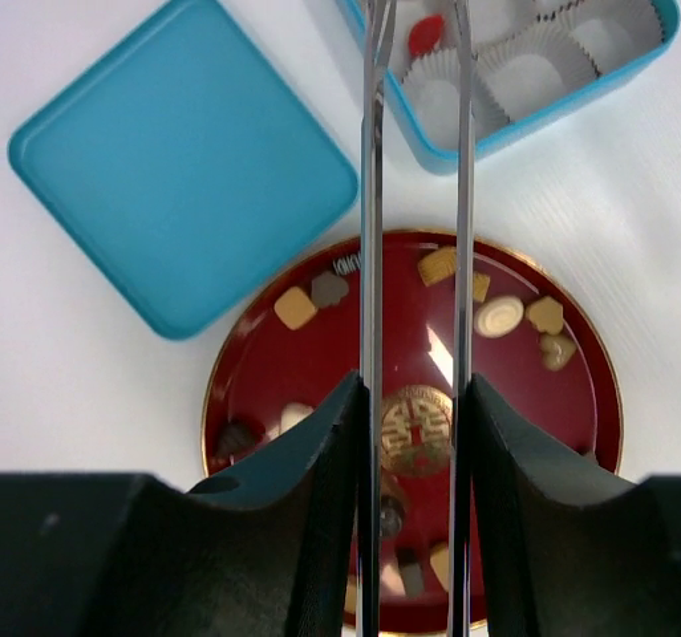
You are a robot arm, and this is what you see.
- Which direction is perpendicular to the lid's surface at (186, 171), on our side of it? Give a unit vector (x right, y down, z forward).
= [-0.11, 0.08, -0.99]
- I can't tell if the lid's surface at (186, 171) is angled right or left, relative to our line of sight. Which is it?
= Left.
